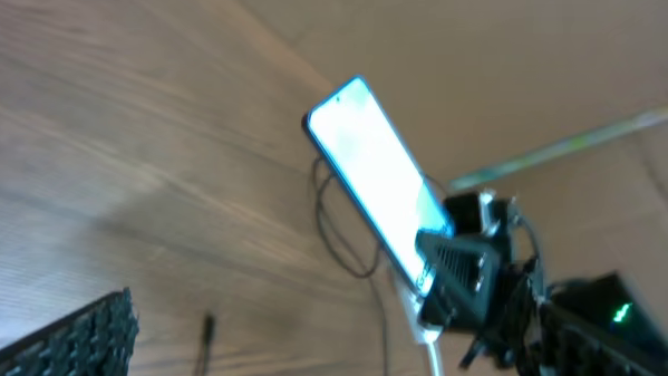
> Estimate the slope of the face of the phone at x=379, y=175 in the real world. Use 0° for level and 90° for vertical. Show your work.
Normal (right, down, forward): (0.64, -0.19, -0.75)
Up: (0.77, -0.34, -0.54)
Result: 16°
